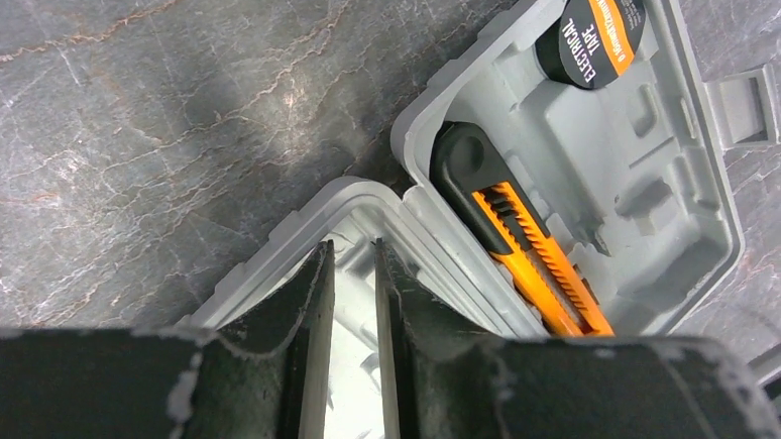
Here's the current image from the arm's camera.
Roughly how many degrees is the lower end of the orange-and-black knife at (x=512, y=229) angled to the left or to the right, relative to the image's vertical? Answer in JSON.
{"direction": "right", "degrees": 36}
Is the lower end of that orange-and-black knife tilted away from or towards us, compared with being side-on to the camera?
away
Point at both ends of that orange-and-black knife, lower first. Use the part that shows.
(x=594, y=344) and (x=440, y=128)
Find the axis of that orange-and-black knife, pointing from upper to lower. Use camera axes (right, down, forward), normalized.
x=0.57, y=0.62, z=0.55
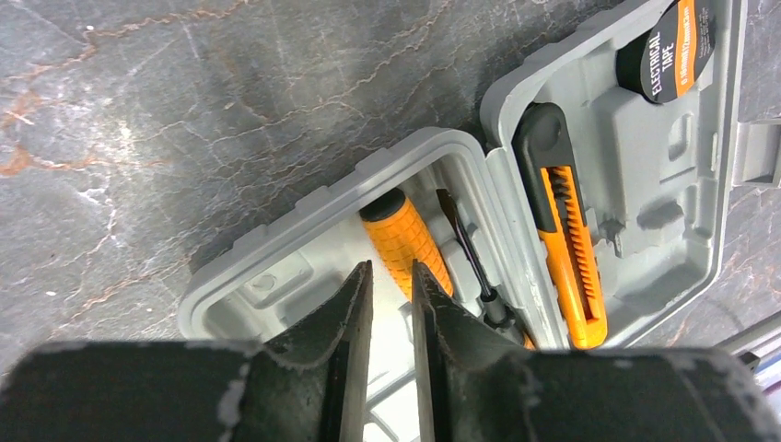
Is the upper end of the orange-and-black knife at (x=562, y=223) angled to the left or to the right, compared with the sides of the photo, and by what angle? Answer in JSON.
{"direction": "left", "degrees": 14}
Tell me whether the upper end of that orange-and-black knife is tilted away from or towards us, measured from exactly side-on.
towards
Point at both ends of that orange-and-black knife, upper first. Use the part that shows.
(x=533, y=105) and (x=593, y=347)
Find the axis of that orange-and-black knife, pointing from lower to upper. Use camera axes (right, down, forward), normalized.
x=-0.42, y=-0.72, z=-0.55
